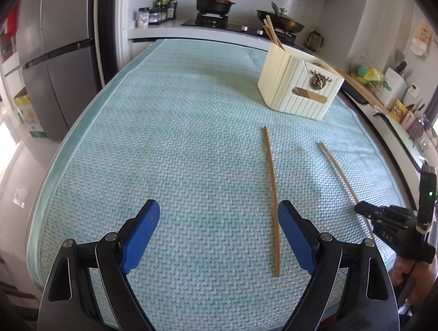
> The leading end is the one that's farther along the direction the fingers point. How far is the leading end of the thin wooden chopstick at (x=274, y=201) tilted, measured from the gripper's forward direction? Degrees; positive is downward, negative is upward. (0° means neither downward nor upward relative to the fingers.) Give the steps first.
Ends: upper (x=264, y=126); lower (x=277, y=276)
Axis, lower to upper (right, down, forward): x=0.09, y=-0.79, z=0.61
Fingers: x=-0.02, y=-0.32, z=0.95
Result: -34
